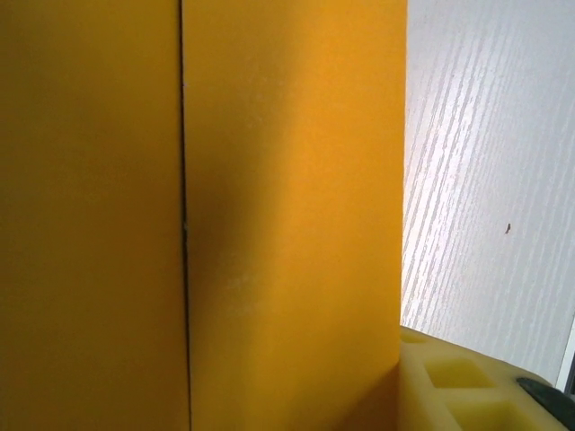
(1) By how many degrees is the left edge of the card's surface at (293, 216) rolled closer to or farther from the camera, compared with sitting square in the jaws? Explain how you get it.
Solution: Normal (right, down, forward): [0.16, 0.07, -0.98]
Line between the fingertips: [1.00, 0.00, -0.01]
Result: 10 deg closer
